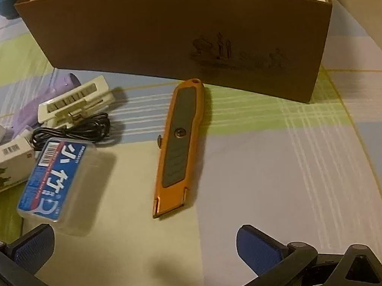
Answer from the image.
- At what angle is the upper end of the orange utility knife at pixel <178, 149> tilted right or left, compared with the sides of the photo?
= Right by 9°
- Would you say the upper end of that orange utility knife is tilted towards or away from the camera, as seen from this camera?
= Away from the camera
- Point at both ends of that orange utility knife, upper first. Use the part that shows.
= <189, 77> and <166, 220>
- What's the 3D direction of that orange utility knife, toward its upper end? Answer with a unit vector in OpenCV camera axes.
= [0.12, -0.86, 0.50]
